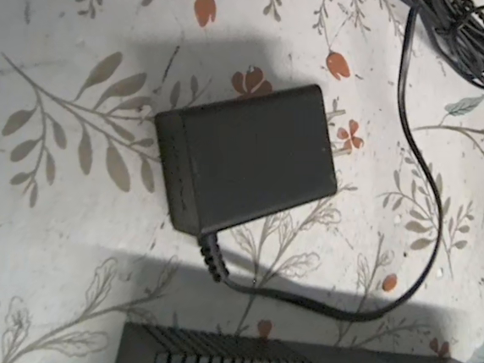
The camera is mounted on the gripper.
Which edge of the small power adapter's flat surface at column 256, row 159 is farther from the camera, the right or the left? The right edge.
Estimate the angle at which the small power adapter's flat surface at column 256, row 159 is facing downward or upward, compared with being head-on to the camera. 0 degrees.
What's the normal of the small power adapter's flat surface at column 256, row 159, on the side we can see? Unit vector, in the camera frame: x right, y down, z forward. (0.43, 0.04, -0.90)
